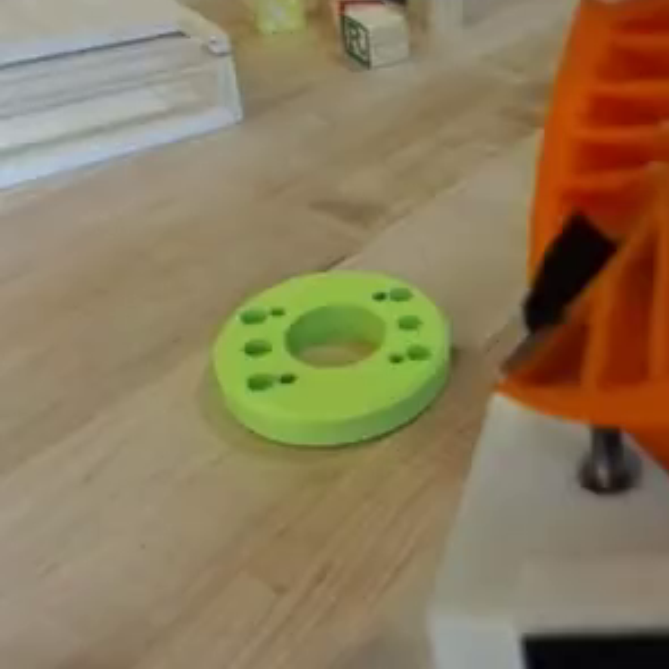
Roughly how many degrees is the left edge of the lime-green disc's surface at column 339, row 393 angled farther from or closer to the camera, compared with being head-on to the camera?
farther from the camera by 8°
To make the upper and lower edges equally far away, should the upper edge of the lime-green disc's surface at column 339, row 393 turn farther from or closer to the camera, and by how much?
turn it closer to the camera by 43°
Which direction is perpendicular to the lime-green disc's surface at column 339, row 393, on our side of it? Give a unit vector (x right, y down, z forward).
(-0.09, -0.72, -0.69)
